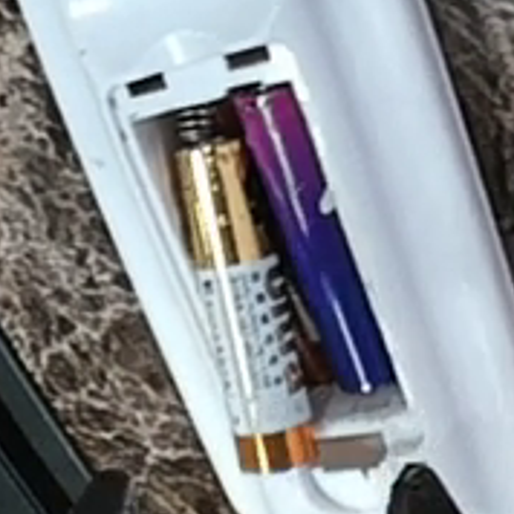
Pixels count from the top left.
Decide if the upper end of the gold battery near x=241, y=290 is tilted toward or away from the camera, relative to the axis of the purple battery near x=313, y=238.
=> away
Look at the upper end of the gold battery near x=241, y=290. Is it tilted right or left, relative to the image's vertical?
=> left
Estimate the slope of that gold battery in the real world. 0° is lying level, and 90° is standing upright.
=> 13 deg
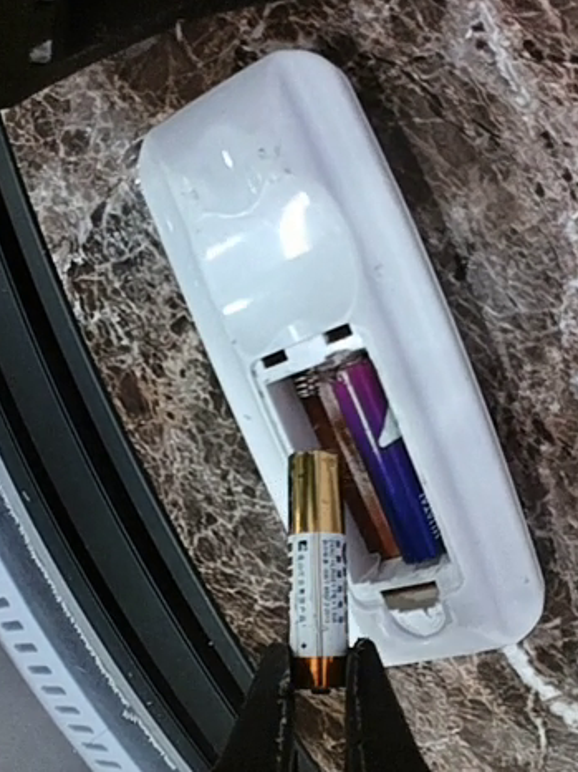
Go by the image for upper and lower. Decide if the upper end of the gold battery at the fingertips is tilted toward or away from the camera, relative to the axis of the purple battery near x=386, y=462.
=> away
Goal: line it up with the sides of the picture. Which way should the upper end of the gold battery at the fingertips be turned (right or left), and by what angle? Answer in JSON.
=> {"turn": "right", "degrees": 2}
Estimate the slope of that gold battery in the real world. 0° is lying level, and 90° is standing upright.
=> 24 deg
